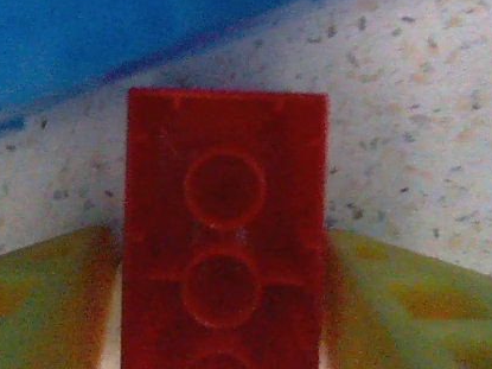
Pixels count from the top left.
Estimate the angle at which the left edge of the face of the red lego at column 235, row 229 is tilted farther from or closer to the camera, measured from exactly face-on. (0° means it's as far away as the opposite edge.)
2° closer to the camera.
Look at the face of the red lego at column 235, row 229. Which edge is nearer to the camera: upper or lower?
The upper edge.
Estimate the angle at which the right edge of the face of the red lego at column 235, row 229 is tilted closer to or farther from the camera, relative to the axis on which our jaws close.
0°.
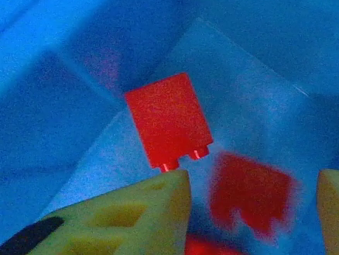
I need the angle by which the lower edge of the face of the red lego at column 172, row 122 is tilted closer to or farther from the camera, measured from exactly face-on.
7° closer to the camera.
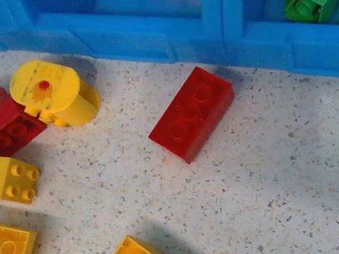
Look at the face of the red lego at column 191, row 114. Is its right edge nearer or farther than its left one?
Nearer.
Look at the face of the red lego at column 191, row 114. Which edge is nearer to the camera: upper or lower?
The lower edge.
